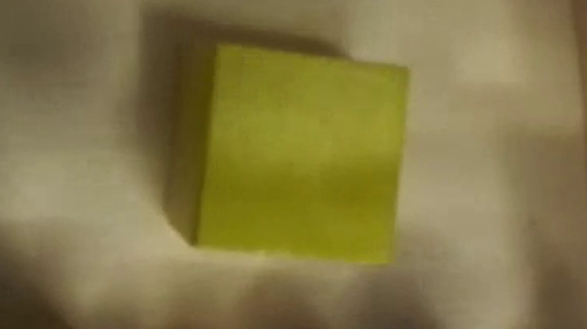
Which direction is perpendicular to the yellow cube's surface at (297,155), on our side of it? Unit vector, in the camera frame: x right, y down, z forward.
[0.24, 0.09, -0.97]
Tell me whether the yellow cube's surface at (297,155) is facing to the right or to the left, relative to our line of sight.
to the right
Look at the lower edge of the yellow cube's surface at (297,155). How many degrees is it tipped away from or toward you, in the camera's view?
away from me by 5°
